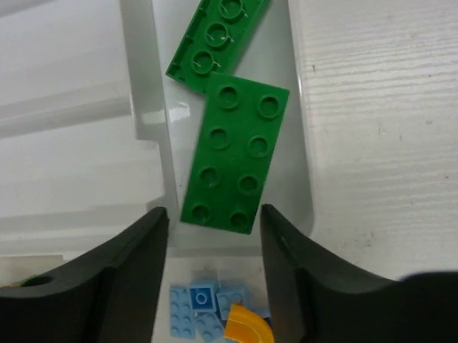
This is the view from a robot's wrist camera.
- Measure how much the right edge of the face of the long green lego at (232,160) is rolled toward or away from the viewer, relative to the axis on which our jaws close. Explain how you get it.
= Normal (right, down, forward): (-0.08, 0.11, -0.99)
Line between the fingertips: (1.00, -0.01, 0.00)
Result: Toward by 5°
